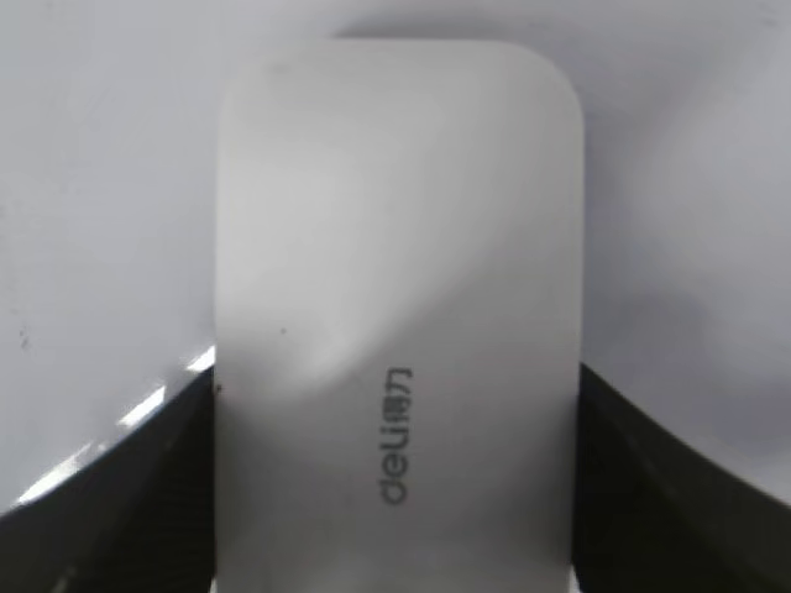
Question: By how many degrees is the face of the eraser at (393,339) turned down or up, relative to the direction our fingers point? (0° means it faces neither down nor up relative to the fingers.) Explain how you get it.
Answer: Normal (right, down, forward): (0.02, 0.04, -1.00)
Fingers: (-0.02, -0.45, 0.89)
Result: 24 degrees up

